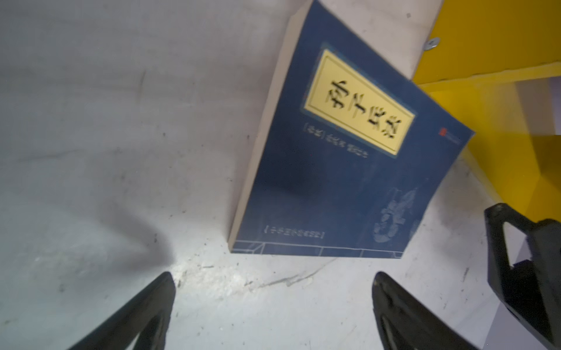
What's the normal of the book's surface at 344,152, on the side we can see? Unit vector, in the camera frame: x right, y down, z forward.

x=0.44, y=0.29, z=-0.85

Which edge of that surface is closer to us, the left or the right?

The left edge

